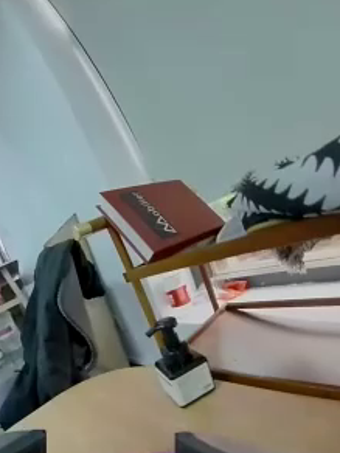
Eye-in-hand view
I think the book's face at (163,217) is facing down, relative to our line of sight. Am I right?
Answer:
no
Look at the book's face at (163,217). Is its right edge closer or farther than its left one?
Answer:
farther
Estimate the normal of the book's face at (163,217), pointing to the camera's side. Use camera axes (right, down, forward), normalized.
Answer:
x=0.42, y=-0.71, z=-0.56
